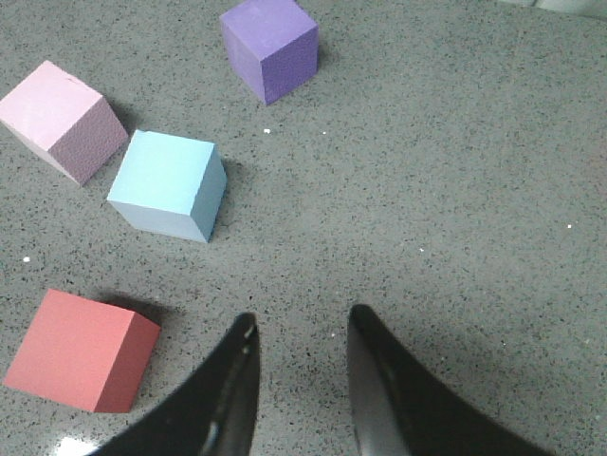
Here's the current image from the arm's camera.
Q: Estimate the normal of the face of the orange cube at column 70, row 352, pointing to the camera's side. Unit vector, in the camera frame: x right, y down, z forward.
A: [-0.01, -0.36, -0.93]
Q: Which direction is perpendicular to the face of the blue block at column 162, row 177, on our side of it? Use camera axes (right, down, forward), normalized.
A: [0.00, -0.36, -0.93]
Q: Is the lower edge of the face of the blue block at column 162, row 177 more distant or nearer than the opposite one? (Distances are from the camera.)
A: Nearer
